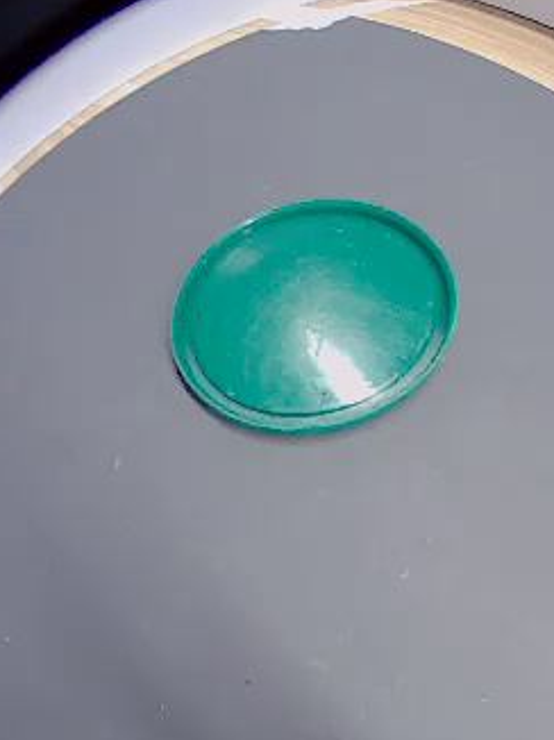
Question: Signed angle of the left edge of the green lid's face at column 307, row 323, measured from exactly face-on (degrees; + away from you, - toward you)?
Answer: 5

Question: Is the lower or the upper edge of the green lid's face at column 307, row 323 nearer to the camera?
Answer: Lower

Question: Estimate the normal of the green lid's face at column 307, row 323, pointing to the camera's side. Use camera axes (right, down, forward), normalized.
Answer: x=-0.12, y=-0.41, z=-0.90

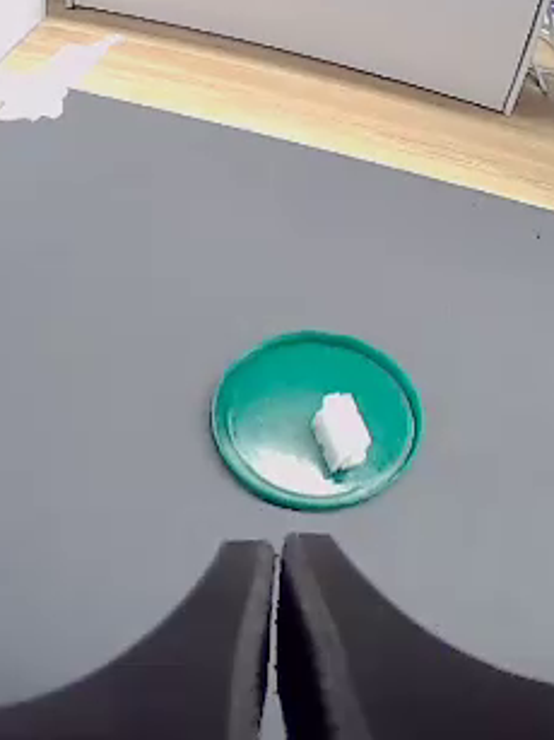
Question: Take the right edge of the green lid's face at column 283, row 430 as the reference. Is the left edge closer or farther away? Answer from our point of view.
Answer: Closer

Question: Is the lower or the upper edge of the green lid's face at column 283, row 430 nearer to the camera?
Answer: Lower

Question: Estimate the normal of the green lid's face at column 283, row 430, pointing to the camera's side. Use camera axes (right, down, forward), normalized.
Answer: x=0.12, y=-0.53, z=-0.84

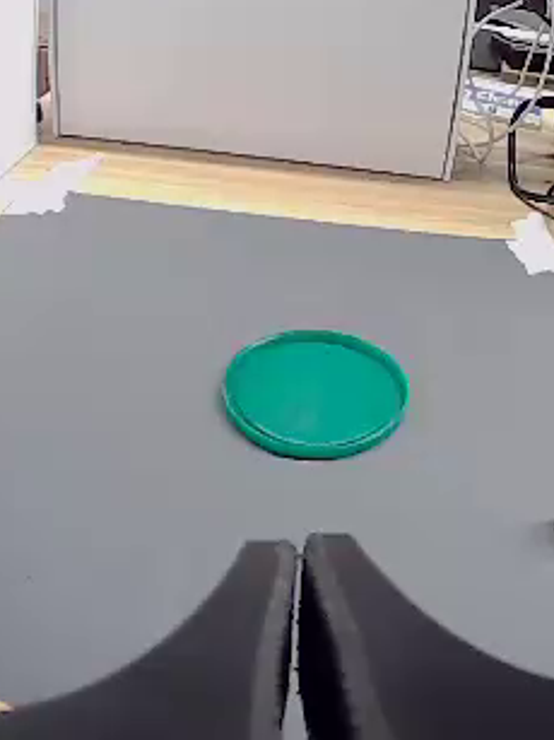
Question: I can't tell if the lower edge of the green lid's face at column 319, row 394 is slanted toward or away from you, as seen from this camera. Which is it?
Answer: Toward

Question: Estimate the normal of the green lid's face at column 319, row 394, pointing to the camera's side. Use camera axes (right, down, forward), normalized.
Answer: x=0.06, y=-0.75, z=-0.66

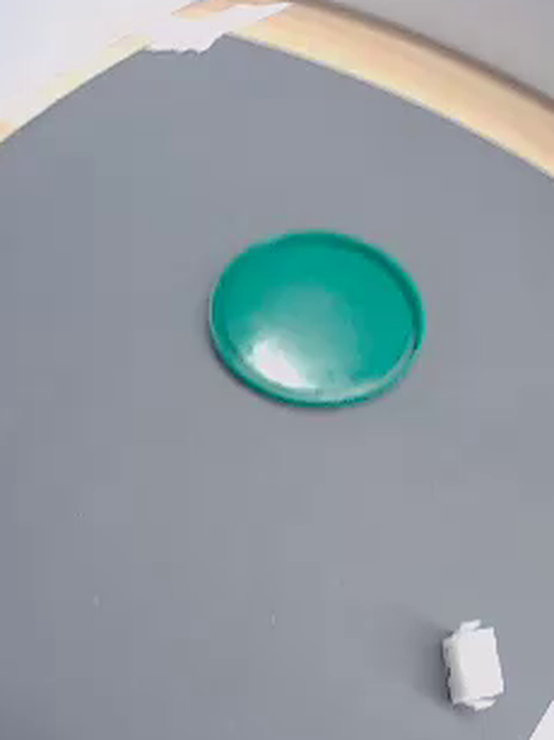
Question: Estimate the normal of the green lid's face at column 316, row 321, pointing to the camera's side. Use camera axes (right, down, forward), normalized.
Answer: x=0.06, y=-0.49, z=-0.87

